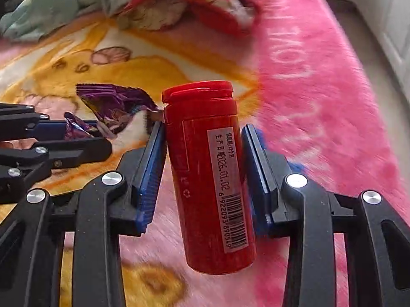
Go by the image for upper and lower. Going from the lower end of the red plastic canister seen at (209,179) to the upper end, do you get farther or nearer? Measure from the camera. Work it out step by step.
Ends: upper (194,82); lower (225,274)
Axis, lower to upper (right, down, forward): (-0.15, -0.97, -0.21)
Result: Nearer
